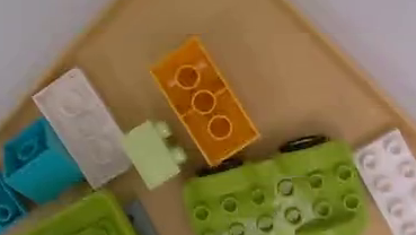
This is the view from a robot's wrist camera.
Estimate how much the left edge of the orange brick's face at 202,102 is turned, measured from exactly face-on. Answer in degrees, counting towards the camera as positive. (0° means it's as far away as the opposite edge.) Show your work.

Normal (right, down, forward): x=-0.10, y=0.00, z=-0.99
Result: -6

